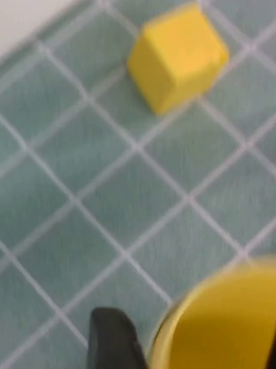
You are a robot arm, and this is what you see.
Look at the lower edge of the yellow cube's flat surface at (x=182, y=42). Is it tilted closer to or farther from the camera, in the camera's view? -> Closer to the camera
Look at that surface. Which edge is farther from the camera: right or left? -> The right edge
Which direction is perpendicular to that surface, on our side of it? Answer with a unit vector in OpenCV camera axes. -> (0.23, -0.29, -0.93)
